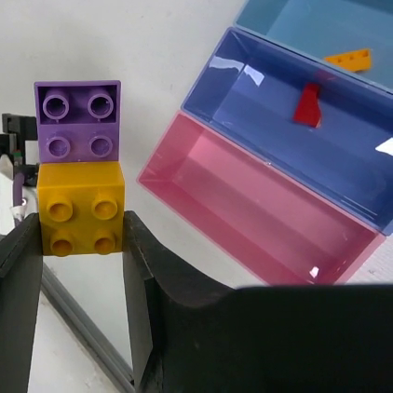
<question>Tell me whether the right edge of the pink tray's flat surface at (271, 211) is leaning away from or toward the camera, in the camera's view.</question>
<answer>Toward.</answer>
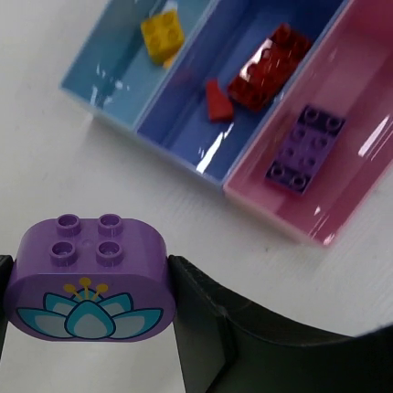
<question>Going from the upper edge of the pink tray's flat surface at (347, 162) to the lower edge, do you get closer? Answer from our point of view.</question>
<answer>Yes.</answer>
